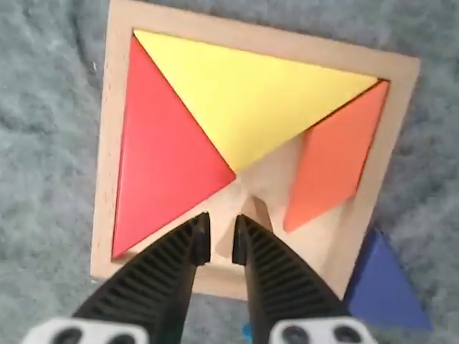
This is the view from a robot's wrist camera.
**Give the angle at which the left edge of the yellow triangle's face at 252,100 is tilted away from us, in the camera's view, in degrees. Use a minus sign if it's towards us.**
-5

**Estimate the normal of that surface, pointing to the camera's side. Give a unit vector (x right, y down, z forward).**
[0.03, 0.32, -0.95]

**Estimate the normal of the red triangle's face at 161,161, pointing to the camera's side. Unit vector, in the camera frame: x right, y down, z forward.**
[-0.02, 0.30, -0.95]

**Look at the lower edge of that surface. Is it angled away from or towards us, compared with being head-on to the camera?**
away from us

